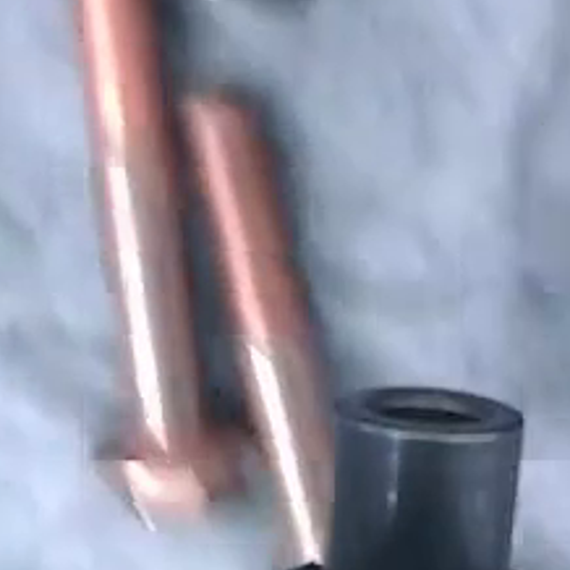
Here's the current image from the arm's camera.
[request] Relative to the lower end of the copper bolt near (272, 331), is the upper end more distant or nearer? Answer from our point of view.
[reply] Nearer.
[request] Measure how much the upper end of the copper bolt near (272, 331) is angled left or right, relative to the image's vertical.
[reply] 13 degrees left.
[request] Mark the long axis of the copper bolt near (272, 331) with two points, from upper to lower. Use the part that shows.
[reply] (218, 91) and (323, 560)
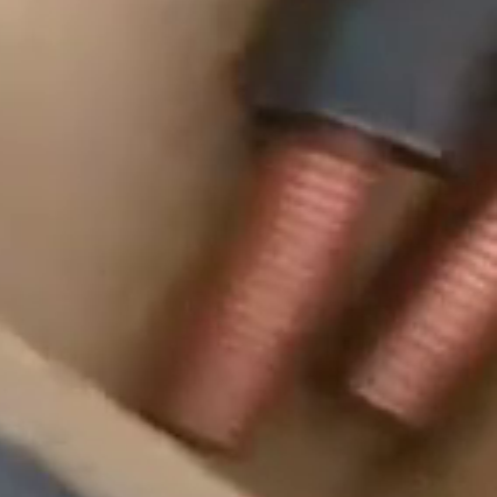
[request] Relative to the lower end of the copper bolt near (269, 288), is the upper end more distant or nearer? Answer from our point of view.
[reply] More distant.
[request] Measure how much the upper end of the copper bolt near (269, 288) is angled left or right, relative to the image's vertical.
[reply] 25 degrees right.
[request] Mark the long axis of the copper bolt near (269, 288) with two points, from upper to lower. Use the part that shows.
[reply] (341, 129) and (198, 443)
